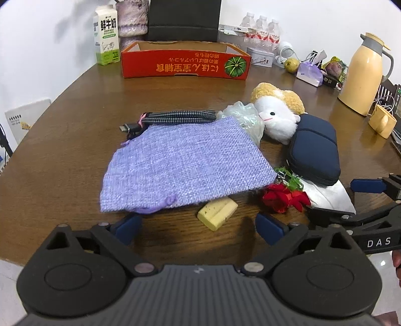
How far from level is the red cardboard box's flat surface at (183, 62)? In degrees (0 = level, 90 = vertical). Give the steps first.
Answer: Normal (right, down, forward): (0.13, 0.73, -0.67)
Up: (0.09, -0.72, -0.69)
Result: 87 deg
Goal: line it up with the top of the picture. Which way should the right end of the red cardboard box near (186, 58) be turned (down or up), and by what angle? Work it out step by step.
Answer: Ends: right (250, 65); left (121, 59)
Result: Turn it 3 deg up
